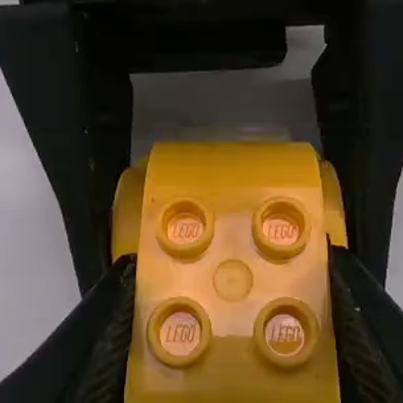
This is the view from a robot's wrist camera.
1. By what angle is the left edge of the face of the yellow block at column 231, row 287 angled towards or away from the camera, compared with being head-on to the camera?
0 degrees
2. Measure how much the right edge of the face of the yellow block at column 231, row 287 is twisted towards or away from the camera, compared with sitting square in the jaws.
1 degree away
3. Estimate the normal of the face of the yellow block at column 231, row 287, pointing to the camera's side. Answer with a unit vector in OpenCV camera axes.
x=-0.05, y=-0.28, z=-0.96
